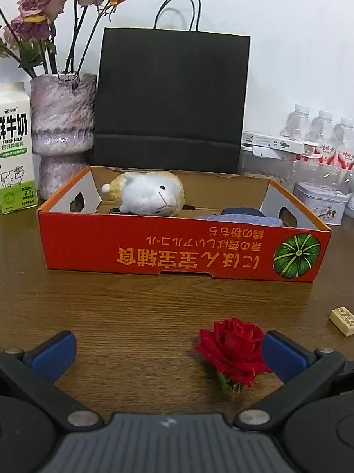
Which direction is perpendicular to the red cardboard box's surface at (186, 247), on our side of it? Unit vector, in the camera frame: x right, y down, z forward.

[0.03, 0.47, -0.88]

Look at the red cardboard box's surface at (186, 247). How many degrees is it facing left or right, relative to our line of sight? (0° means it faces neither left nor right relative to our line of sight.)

Right by 4°

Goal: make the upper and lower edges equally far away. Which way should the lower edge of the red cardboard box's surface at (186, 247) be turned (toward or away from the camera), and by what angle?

Turn it toward the camera by 30°

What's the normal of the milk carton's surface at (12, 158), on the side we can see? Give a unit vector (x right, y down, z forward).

[0.66, 0.36, -0.66]

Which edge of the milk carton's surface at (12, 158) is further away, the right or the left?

Right

